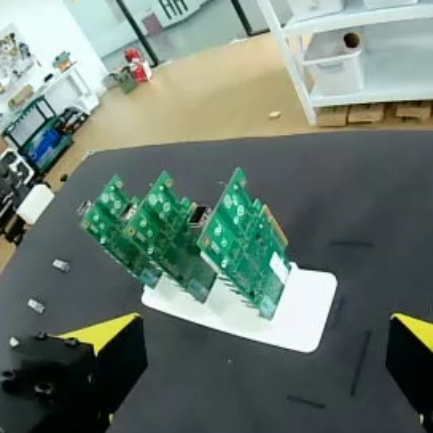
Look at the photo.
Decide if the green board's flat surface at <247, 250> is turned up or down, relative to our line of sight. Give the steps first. Normal (right, down, forward): (0.76, 0.10, -0.64)
Result: Down.
